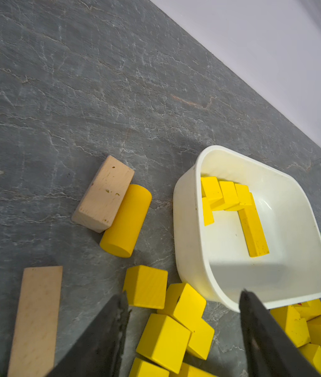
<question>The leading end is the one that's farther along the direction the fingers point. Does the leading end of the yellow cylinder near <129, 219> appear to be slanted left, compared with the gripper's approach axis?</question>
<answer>No.</answer>
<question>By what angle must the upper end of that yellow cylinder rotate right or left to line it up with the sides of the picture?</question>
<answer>Turn it left by 24 deg.</answer>
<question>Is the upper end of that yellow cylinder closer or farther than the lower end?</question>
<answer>Farther.</answer>
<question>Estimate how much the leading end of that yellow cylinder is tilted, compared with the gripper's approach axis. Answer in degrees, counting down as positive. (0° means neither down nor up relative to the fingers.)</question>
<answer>-28</answer>
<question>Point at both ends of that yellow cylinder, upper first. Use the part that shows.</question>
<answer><143, 187> and <113, 255></answer>
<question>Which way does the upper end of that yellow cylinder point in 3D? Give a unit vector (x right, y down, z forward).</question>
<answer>x=0.32, y=-0.79, z=0.52</answer>
